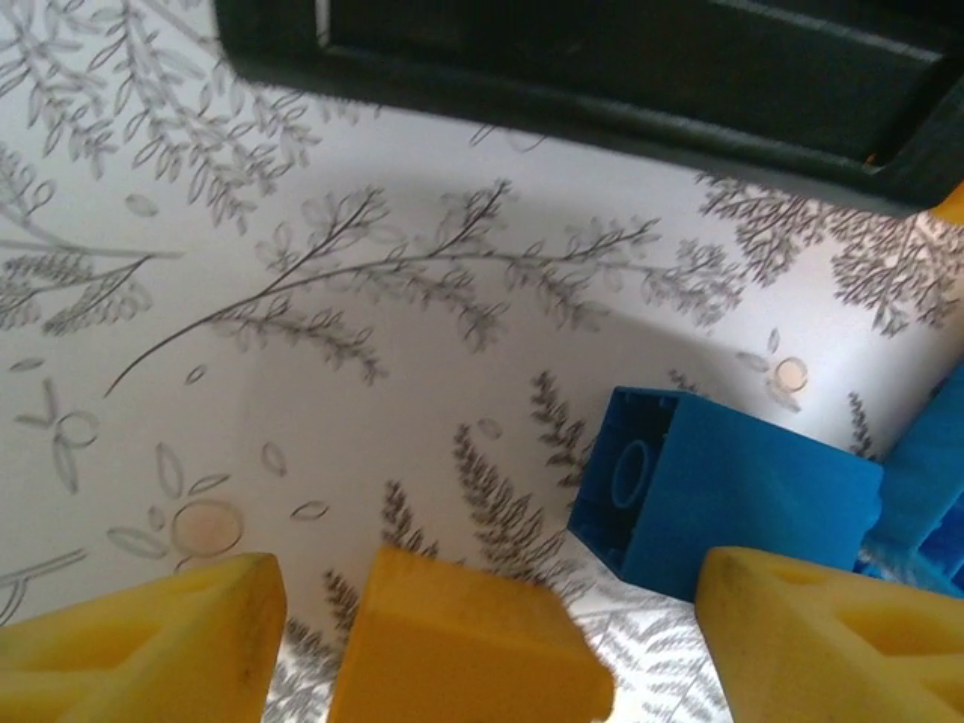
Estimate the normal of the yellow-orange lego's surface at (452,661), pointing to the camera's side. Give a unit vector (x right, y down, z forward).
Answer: (0.13, -0.15, -0.98)
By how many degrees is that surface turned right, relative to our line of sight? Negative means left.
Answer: 5
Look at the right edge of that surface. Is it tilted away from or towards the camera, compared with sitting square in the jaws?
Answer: Away
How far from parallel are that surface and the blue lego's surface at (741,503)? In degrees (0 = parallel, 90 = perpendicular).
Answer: 8 degrees
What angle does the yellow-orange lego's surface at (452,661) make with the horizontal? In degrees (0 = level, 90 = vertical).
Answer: 8 degrees
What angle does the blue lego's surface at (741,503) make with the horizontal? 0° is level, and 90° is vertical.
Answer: 2 degrees
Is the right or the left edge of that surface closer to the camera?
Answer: Left
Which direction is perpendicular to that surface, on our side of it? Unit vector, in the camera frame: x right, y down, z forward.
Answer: (0.09, -0.02, -1.00)
